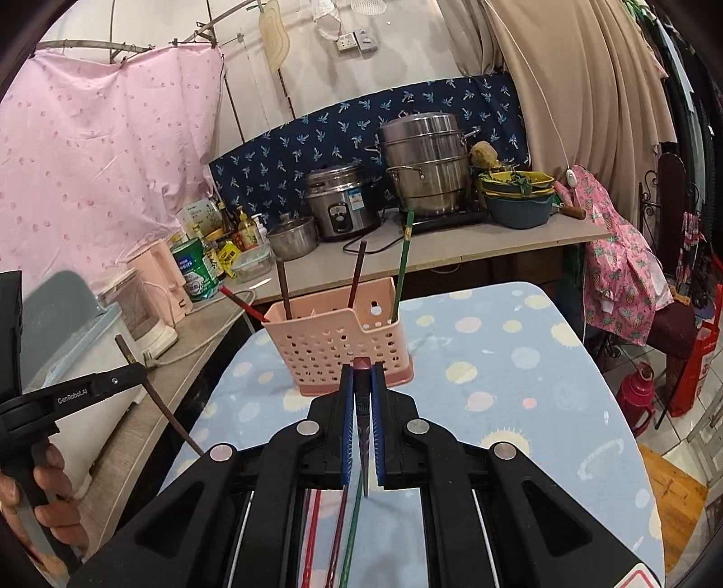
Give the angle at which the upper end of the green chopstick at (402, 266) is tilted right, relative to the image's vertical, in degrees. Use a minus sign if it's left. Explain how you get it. Ends: upper (411, 210); lower (393, 323)
Result: 9
